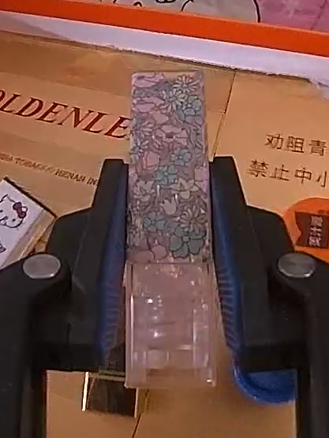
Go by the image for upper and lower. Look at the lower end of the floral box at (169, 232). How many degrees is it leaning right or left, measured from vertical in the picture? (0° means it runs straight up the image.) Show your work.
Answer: Ends: lower (170, 391); upper (168, 70)
Result: 0°
